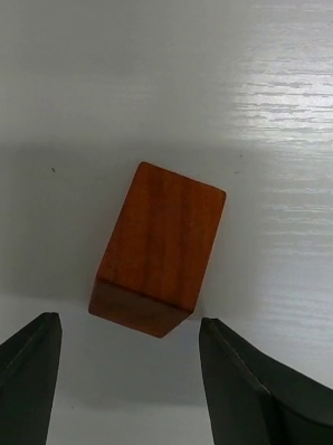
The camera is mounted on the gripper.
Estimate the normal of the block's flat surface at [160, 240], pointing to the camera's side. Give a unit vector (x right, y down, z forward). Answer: [0.16, -0.19, -0.97]
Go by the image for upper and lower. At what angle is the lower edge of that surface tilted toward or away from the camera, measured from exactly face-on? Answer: Toward by 9°.
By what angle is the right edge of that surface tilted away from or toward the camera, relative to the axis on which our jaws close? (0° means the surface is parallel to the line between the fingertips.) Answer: Away by 5°.
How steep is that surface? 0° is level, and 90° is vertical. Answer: 31°.
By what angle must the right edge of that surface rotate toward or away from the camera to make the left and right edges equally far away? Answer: Turn it toward the camera by 8°.
